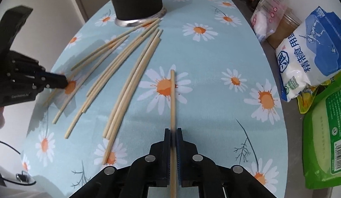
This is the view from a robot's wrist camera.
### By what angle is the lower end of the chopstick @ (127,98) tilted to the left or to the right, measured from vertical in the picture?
To the left by 23°

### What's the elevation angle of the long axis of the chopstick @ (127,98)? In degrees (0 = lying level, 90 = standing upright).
0°

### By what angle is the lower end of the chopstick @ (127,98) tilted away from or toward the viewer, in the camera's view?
Toward the viewer by 25°

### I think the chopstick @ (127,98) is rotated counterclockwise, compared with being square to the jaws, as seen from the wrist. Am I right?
No

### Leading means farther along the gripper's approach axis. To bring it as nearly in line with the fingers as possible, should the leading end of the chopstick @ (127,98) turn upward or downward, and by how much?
Turn it downward by 50°

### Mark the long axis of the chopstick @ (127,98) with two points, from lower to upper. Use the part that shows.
(103,164) and (158,36)

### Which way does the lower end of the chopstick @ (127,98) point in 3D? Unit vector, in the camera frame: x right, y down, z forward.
(-0.26, 0.87, -0.43)

